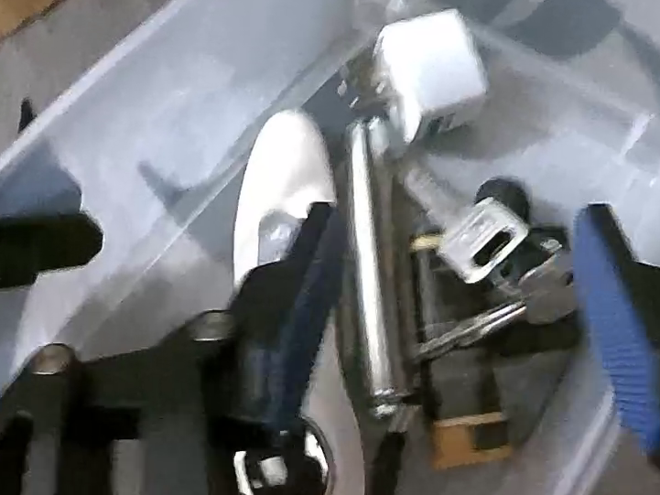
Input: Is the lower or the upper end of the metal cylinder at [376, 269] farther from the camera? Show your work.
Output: Ends: upper [365, 118]; lower [391, 419]
Axis, lower to upper (right, down, forward): (-0.02, -0.93, 0.37)
Result: The upper end
